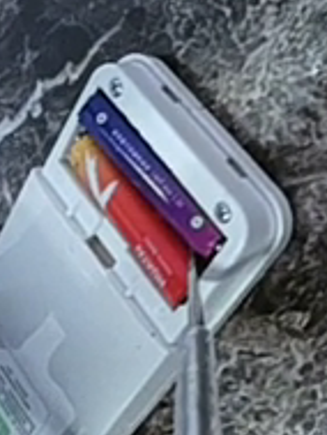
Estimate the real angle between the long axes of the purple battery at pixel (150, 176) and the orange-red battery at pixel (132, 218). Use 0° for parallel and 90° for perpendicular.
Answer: 2 degrees
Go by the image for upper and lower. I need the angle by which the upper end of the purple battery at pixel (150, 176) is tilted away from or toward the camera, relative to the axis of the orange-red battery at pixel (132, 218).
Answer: 1 degree away
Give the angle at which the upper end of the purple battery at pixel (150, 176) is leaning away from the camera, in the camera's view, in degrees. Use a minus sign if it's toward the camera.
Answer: 27
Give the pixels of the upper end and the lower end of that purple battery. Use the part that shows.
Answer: (85, 101) and (215, 252)
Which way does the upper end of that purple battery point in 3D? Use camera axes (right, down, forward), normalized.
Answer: (-0.59, -0.70, 0.41)
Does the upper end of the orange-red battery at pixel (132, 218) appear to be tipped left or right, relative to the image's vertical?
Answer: left
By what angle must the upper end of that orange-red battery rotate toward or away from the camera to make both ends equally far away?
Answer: turn it 25 degrees toward the camera
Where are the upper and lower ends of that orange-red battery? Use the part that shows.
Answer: (72, 141) and (192, 295)
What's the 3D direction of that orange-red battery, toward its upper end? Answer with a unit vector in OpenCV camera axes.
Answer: (-0.58, -0.72, 0.39)
